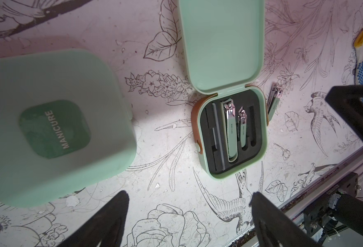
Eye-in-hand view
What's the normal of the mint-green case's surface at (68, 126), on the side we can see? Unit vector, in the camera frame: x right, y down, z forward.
[0.29, 0.18, -0.94]
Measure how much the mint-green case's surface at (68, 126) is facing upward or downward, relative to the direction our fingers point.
up by 17 deg
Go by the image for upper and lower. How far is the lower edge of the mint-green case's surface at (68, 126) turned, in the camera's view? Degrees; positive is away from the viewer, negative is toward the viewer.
12
